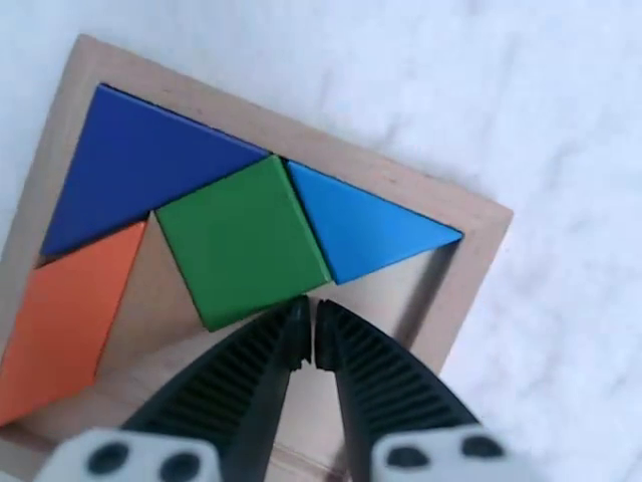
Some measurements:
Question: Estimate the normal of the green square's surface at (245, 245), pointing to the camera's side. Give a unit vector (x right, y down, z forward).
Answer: (-0.09, 0.14, -0.99)

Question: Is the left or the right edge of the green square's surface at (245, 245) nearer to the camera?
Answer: The right edge.

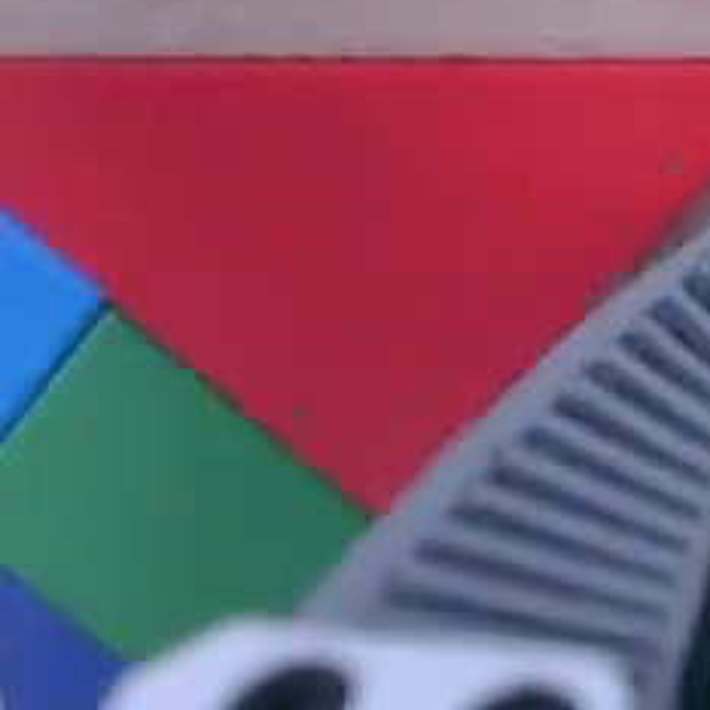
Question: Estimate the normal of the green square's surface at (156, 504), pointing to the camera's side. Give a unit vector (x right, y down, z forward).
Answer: (-0.41, 0.46, -0.79)

